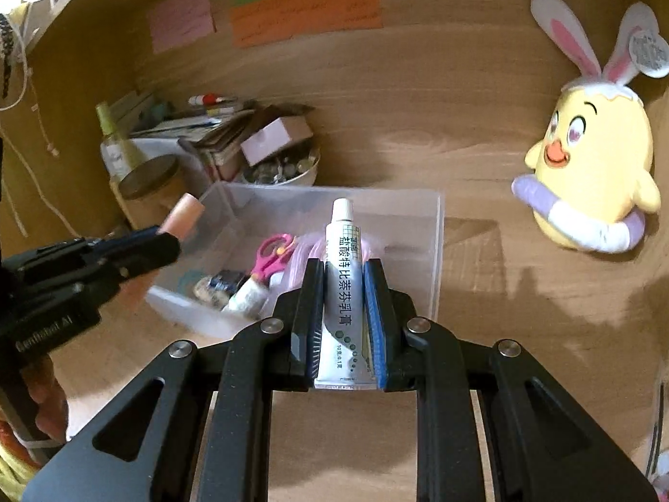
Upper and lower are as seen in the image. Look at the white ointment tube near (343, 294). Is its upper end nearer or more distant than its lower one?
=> more distant
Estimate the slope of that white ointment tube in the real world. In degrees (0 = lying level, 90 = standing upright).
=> 14 deg
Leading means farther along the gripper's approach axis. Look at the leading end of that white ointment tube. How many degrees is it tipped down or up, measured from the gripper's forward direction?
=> 35 deg up
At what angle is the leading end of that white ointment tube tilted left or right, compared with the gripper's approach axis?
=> 1 deg left
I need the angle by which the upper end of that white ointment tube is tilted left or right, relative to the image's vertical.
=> 1 deg left
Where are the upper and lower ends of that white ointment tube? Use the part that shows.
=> (341, 198) and (345, 390)
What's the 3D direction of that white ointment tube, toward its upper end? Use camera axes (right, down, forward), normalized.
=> (0.00, -0.87, 0.49)
